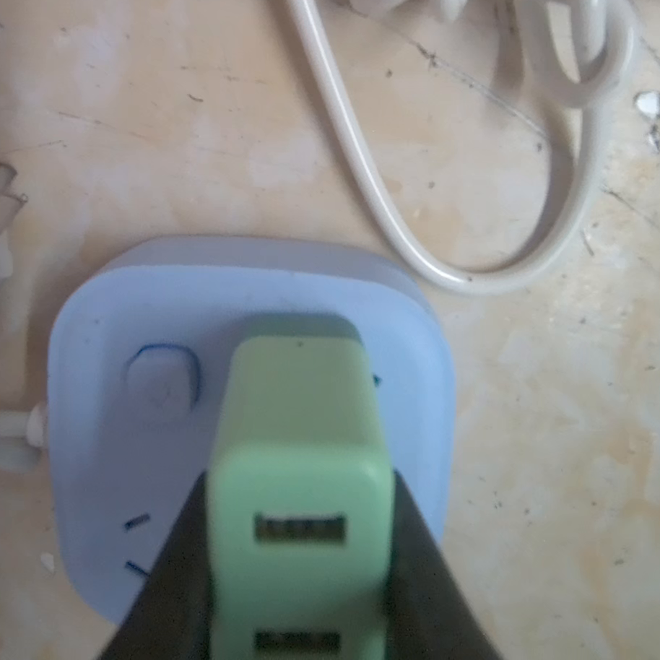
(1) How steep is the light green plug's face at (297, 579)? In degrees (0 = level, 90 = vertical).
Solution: 2°.
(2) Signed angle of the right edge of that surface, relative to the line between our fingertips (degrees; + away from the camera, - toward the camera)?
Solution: -2
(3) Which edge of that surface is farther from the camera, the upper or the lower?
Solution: Lower.
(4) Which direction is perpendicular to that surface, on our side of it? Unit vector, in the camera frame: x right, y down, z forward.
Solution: x=0.04, y=0.40, z=-0.92
